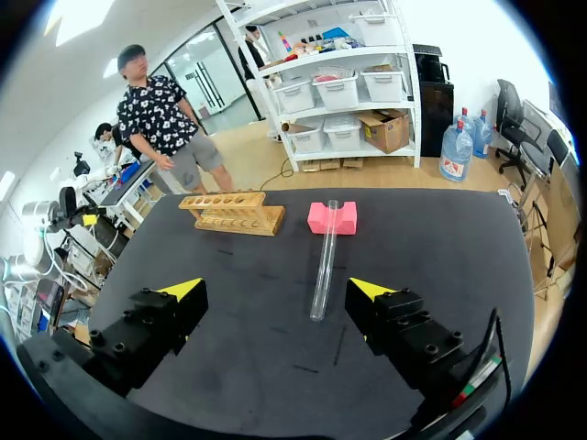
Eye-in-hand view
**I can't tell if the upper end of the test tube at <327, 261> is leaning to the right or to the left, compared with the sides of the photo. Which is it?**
Right

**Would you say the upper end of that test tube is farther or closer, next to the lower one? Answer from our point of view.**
Farther

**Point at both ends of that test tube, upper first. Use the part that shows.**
<334, 200> and <316, 321>

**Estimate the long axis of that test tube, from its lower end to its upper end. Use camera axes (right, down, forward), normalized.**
(0.20, -0.85, 0.49)

